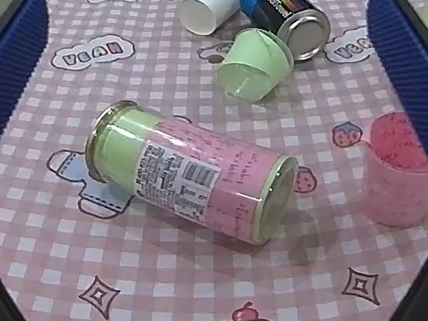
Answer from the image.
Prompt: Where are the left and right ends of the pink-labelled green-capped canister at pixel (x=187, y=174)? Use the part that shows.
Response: (x=92, y=128) and (x=286, y=209)

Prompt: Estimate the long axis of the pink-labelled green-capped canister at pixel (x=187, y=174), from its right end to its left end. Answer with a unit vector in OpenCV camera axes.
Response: (-0.86, -0.35, 0.36)

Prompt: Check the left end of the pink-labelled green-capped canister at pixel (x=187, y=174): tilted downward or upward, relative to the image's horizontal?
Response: upward

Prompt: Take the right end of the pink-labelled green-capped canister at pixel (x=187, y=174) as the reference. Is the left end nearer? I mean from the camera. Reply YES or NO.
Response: NO

